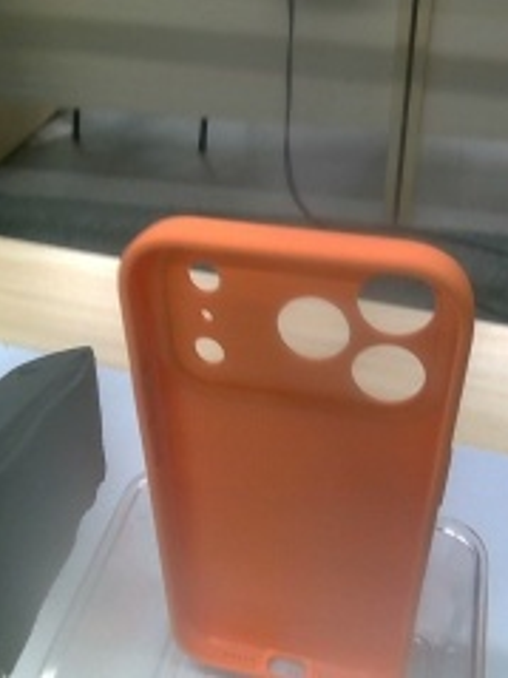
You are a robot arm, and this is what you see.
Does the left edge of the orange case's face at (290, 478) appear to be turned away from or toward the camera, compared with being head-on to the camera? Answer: away from the camera
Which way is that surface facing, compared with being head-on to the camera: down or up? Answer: down
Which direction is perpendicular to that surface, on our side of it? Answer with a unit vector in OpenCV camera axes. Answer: (-0.26, 0.51, -0.82)
